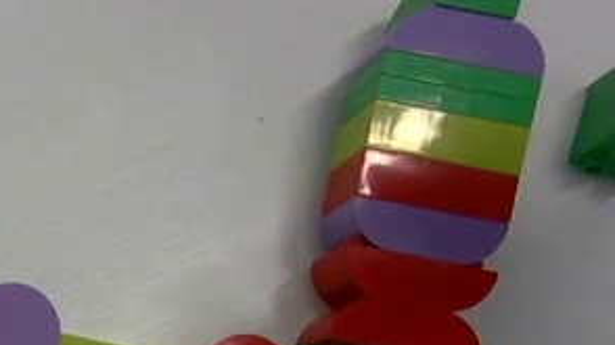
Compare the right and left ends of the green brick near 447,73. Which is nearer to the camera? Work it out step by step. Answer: Ends: right 542,89; left 360,57
Axis, left to right (right, down, forward): [0.92, 0.24, 0.30]
Result: The left end
